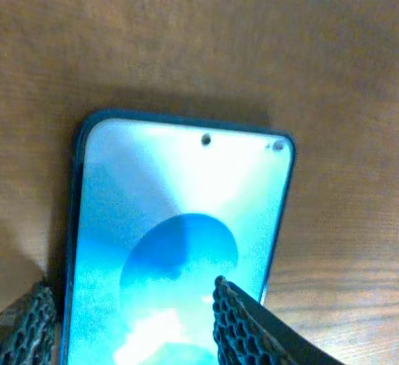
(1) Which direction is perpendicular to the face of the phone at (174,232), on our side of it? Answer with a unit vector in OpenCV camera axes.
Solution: x=0.53, y=0.24, z=-0.81
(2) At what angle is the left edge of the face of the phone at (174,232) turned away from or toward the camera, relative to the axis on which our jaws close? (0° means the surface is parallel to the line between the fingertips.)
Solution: toward the camera by 22 deg
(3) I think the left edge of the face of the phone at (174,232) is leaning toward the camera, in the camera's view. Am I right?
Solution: yes
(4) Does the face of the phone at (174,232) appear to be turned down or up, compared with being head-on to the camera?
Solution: down
